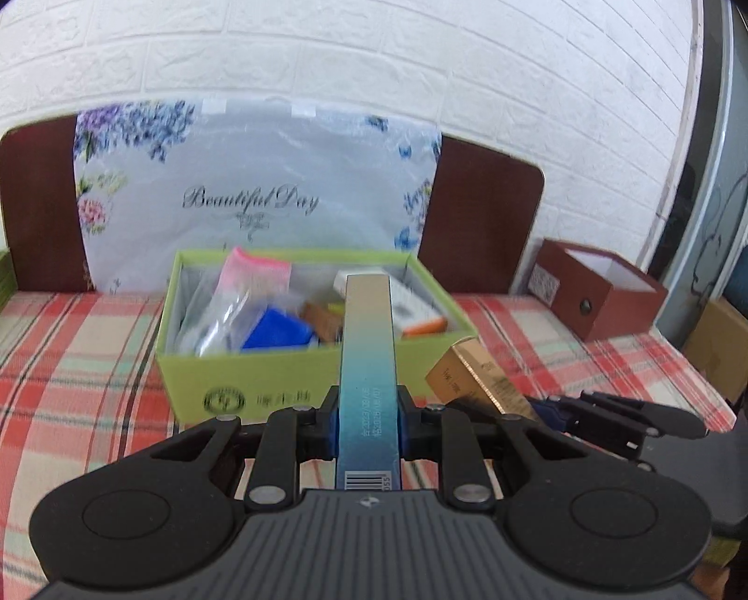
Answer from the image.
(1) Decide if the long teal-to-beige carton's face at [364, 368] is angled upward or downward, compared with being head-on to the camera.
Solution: Upward
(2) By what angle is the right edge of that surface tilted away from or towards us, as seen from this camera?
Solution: 5° away from us
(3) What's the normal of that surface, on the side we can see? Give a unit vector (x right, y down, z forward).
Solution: x=0.08, y=-0.74, z=-0.66
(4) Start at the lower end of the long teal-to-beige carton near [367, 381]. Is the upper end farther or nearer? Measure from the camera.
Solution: Farther
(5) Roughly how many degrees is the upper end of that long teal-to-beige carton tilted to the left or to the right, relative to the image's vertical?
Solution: 1° to the right
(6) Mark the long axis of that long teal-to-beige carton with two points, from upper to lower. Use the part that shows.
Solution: [370, 270] and [365, 490]
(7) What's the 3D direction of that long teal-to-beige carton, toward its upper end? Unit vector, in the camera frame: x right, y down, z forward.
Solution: x=0.01, y=-0.68, z=0.74
